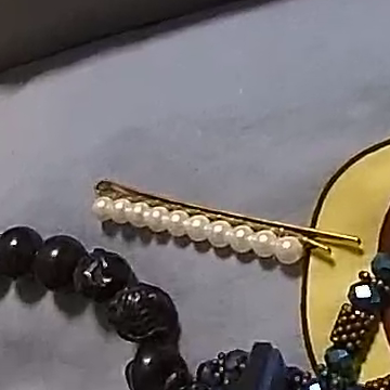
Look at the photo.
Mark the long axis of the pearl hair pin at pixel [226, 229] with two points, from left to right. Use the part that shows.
[92, 201] and [360, 255]
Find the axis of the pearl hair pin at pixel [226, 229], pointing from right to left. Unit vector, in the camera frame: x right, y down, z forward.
x=-0.85, y=-0.16, z=0.50
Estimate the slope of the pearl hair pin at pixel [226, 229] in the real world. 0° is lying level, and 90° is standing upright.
8°
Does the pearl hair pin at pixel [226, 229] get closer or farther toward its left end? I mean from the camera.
farther
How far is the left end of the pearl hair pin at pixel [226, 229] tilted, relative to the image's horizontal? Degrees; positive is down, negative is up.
-11
